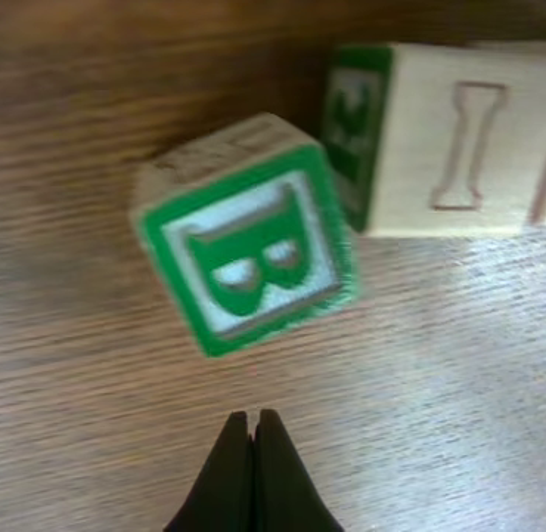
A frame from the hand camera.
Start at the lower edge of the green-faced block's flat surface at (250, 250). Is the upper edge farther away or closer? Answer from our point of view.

closer

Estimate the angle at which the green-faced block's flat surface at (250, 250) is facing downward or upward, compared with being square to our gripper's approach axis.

up by 3°

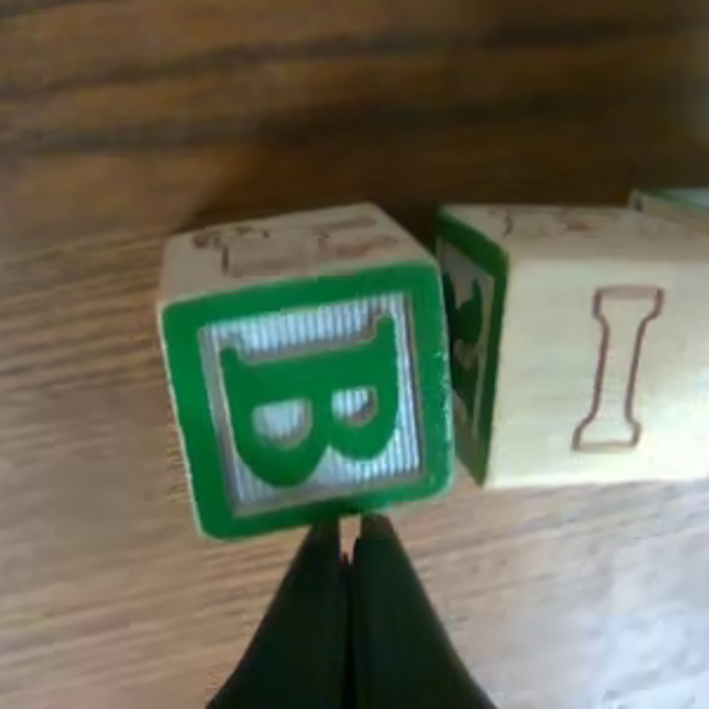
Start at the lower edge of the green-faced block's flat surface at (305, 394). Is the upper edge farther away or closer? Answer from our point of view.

closer

